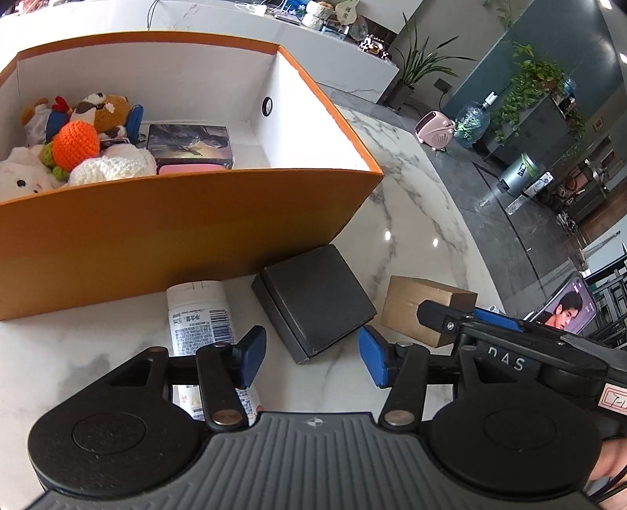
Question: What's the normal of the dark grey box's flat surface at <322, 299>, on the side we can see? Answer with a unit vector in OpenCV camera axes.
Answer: (0.41, -0.54, -0.74)

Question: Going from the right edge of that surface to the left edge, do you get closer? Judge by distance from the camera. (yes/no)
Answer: yes

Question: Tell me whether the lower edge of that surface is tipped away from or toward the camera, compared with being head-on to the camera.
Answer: toward the camera

